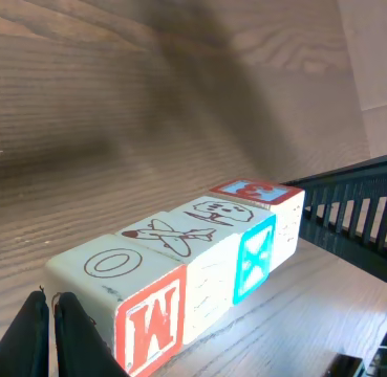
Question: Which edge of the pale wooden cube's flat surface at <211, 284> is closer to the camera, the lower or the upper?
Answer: the upper edge

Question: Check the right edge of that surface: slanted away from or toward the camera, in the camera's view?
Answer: away from the camera

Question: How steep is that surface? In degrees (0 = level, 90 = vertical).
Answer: 16°

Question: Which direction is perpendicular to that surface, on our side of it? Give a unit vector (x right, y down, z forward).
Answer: (0.85, 0.17, -0.50)

